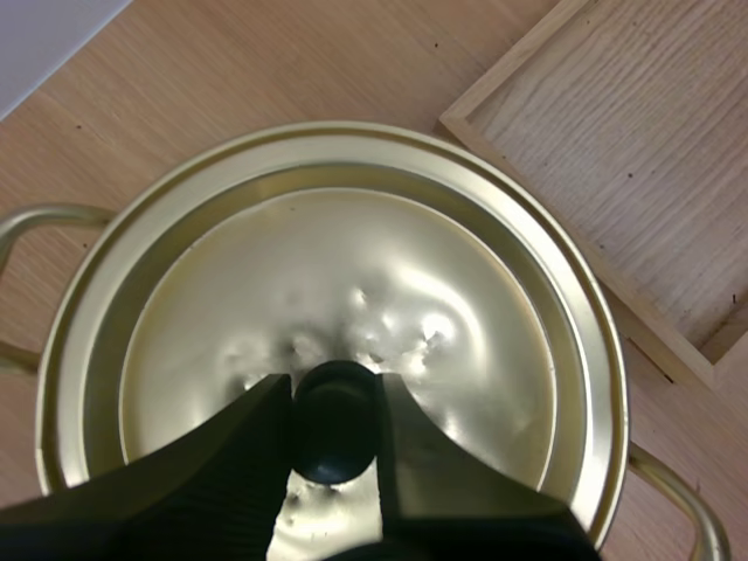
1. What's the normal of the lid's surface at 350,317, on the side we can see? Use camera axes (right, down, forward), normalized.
x=-0.02, y=-0.01, z=-1.00
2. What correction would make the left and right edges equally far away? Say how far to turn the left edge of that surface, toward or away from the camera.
turn it 4 degrees toward the camera
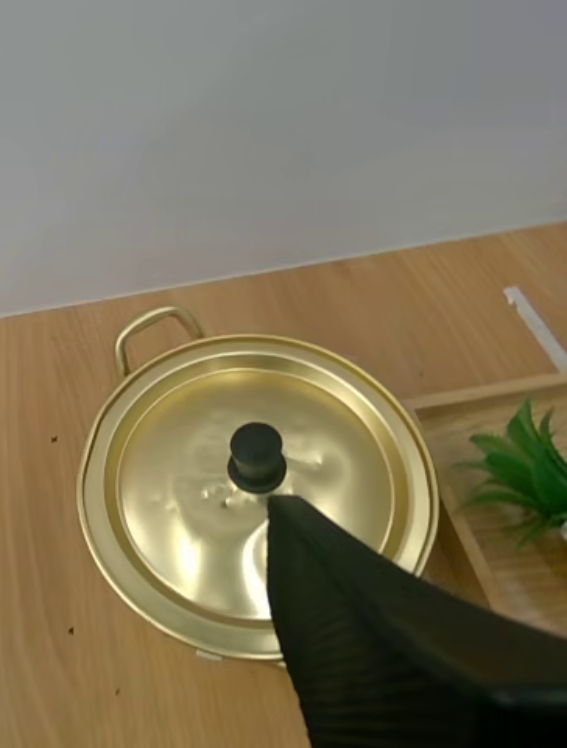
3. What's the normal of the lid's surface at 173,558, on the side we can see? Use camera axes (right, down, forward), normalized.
x=0.12, y=-0.58, z=-0.81
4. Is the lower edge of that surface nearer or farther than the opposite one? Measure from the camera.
nearer
